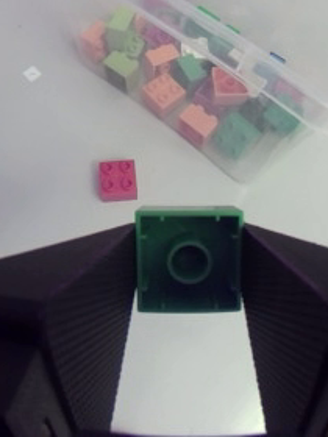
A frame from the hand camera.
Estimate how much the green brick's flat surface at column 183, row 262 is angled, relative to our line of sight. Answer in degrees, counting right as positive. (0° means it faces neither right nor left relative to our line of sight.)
-1

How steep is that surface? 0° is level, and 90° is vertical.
24 degrees.

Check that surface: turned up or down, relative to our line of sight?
Down.

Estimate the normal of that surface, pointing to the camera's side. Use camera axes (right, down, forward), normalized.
(-0.08, 0.13, -0.99)

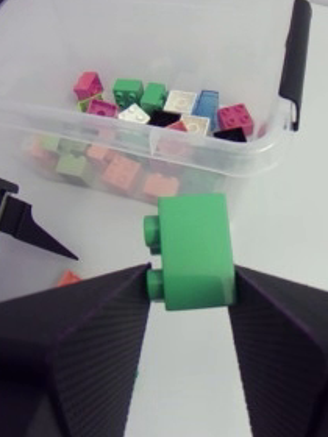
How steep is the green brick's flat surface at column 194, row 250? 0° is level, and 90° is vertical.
10 degrees.

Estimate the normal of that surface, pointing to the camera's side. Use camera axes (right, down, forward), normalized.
(-0.08, -0.19, -0.98)

